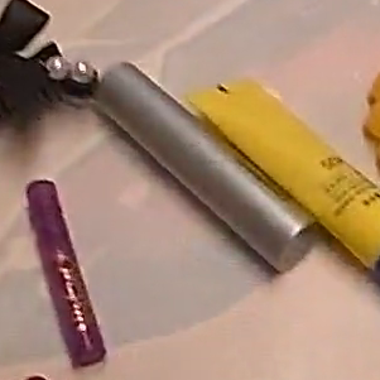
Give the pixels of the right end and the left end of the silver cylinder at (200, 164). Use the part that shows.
(302, 259) and (99, 68)
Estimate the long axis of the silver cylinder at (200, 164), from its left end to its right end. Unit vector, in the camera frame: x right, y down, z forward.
(0.64, 0.62, -0.47)
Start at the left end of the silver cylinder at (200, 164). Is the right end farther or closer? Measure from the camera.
Closer
